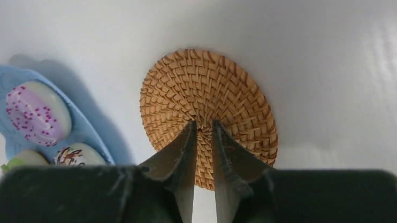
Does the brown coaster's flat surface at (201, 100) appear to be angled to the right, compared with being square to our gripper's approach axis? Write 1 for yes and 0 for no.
0

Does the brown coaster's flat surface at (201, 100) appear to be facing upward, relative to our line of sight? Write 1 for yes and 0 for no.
0

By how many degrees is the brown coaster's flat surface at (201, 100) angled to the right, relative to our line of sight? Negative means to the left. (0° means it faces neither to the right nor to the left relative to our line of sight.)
-32

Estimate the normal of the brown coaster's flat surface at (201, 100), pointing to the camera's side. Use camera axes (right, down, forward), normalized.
[-0.52, 0.31, -0.80]

